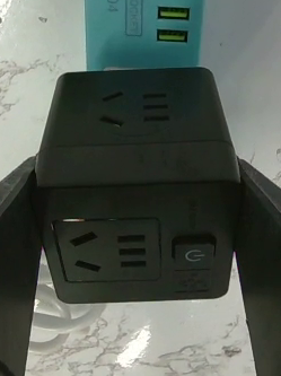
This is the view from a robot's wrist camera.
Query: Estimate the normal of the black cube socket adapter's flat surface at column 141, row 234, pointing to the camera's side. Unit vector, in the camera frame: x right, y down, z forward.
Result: (-0.01, 0.69, -0.72)
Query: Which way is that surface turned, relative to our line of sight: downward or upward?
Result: downward
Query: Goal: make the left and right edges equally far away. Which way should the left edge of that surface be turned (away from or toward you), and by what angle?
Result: turn it toward me by 1°
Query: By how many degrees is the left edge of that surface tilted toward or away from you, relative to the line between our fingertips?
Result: 0°
